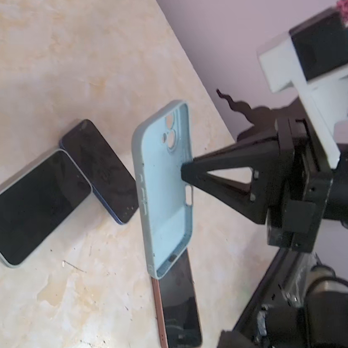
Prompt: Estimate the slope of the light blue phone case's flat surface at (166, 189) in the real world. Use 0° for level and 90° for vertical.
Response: 31 degrees

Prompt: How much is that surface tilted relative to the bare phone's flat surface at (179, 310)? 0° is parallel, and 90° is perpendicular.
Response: 31 degrees

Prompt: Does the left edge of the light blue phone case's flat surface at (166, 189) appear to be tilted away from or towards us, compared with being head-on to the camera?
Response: Towards

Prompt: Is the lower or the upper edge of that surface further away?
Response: Lower

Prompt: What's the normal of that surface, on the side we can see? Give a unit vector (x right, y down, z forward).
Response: (0.87, 0.14, -0.46)

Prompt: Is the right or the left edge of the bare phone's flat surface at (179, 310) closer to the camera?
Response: Left

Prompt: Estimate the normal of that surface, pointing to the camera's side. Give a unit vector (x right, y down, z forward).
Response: (0.71, -0.36, -0.61)

